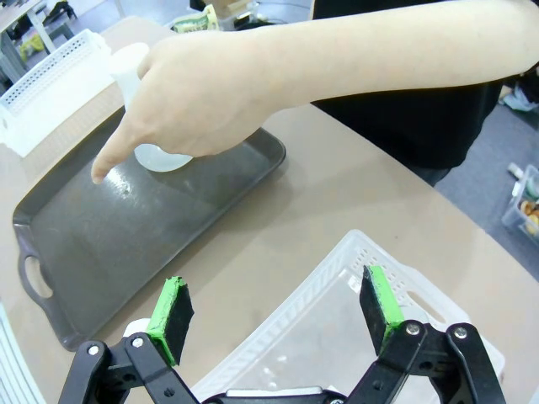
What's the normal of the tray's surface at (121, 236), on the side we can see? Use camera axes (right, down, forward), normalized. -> (-0.08, -0.46, -0.89)
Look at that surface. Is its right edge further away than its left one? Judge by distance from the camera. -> no
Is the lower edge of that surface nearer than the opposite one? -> yes
